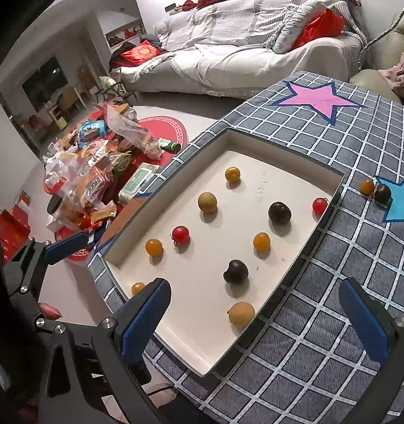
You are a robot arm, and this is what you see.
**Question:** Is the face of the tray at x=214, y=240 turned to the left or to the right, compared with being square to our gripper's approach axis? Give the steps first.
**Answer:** Normal (right, down, forward): x=-0.32, y=-0.51, z=-0.80
Fingers: x=0.25, y=-0.20, z=0.95
Result: to the left

